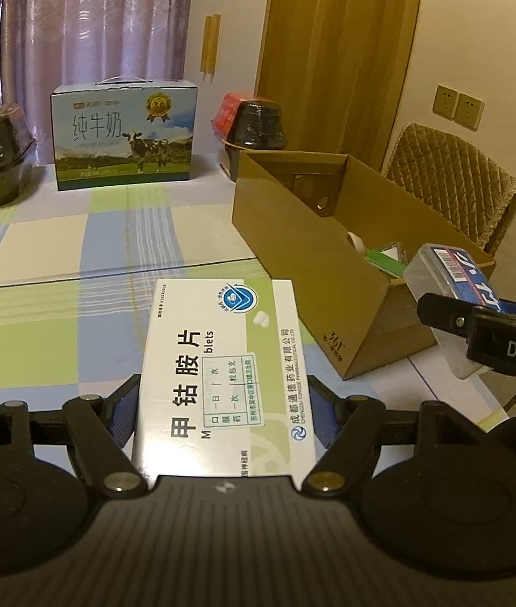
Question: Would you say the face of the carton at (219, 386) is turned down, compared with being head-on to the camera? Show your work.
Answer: Normal (right, down, forward): (0.09, -0.62, -0.78)
Result: no

